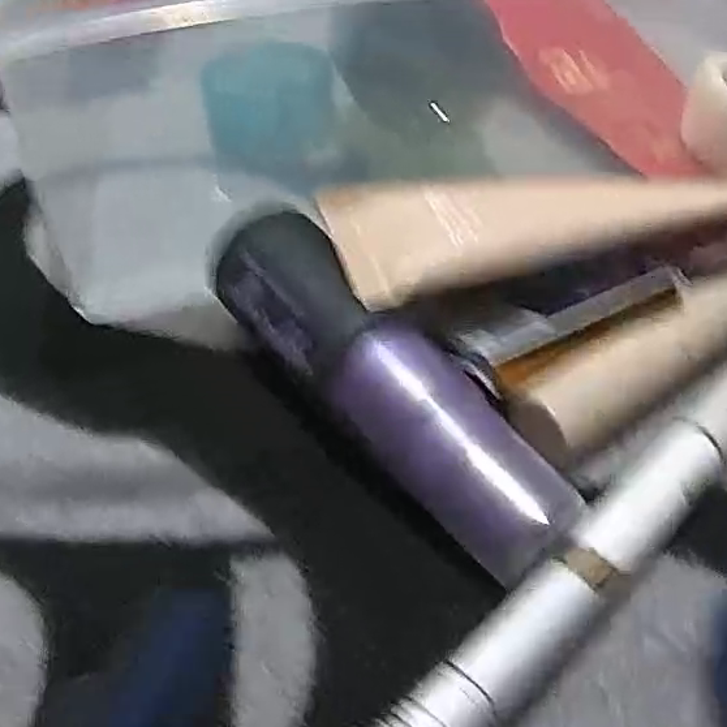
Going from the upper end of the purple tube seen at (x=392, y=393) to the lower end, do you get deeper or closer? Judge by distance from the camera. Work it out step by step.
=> Ends: lower (x=550, y=550); upper (x=236, y=233)
Axis, upper to lower (right, down, forward): x=0.63, y=0.64, z=-0.44
Result: Closer
